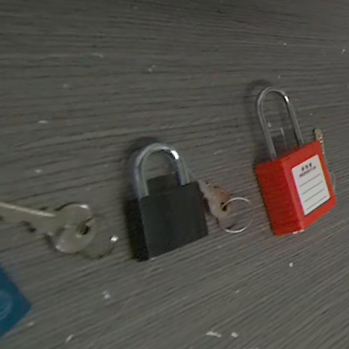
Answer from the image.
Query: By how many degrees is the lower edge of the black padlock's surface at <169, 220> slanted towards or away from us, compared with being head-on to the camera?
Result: Towards by 9°.
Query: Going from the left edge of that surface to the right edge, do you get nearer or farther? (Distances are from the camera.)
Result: Farther.
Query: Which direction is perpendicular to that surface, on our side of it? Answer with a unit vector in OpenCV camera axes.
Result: [0.63, -0.16, -0.76]
